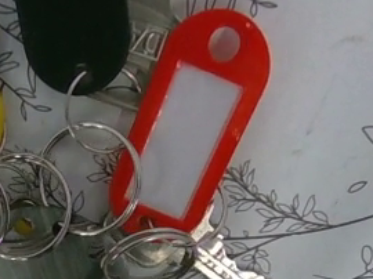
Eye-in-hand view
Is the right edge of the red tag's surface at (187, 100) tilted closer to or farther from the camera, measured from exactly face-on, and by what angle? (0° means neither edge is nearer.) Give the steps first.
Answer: Normal (right, down, forward): x=0.14, y=0.15, z=-0.98
Result: 8 degrees farther
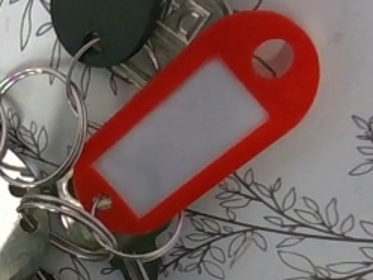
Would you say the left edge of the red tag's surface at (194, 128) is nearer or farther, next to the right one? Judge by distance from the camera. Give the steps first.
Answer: Normal (right, down, forward): x=-0.16, y=0.25, z=-0.96
Result: farther
